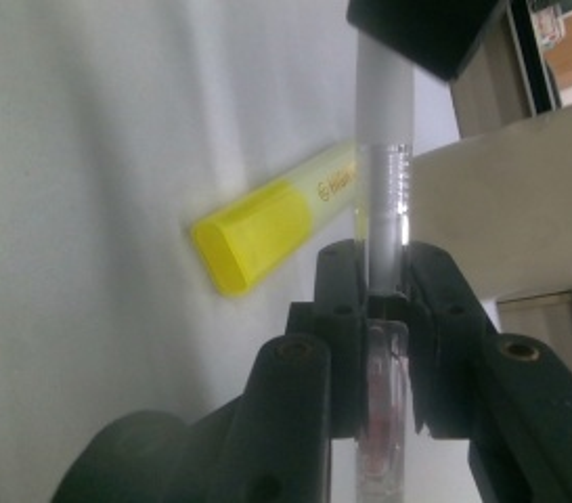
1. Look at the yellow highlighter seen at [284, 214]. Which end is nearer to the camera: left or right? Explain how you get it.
Ends: right [361, 156]; left [205, 273]
Axis, left to right (right, down, forward): (0.47, -0.43, 0.77)
Result: The left end.
